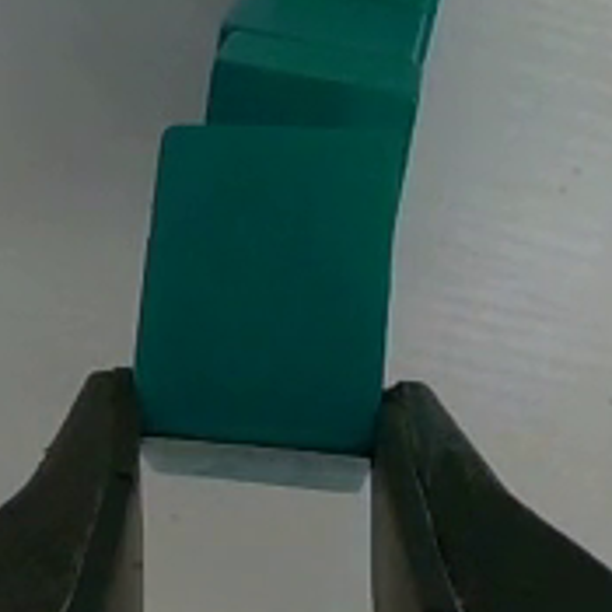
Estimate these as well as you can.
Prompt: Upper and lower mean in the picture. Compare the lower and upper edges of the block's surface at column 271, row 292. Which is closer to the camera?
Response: the lower edge

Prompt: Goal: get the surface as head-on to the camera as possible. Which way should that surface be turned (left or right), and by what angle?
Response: turn it right by 2°

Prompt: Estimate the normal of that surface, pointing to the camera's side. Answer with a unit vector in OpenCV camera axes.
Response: x=-0.01, y=-0.23, z=-0.97

